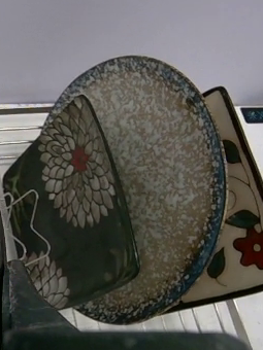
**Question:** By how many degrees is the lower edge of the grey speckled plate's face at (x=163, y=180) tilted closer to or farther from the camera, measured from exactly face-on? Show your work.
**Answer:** Normal (right, down, forward): [-0.68, -0.06, -0.73]
Result: Closer by 4°

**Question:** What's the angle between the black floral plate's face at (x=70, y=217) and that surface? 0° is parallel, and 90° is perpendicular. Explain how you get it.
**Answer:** Normal (right, down, forward): [-0.69, -0.08, -0.72]
Other normal: [-0.68, -0.06, -0.73]
Result: 1°

